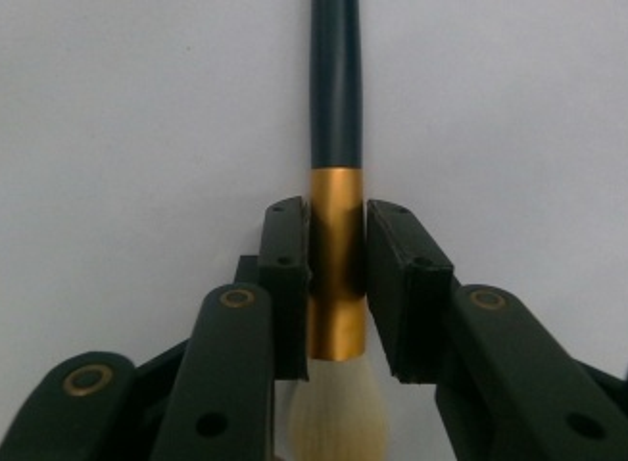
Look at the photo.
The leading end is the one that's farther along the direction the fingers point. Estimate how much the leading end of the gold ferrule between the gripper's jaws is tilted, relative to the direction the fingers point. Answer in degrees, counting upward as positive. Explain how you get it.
Ends: upper 337,168; lower 336,360
Axis, lower to upper (right, down, forward): x=0.00, y=-1.00, z=-0.04
Fingers: x=-0.05, y=-0.30, z=0.95
Result: 75
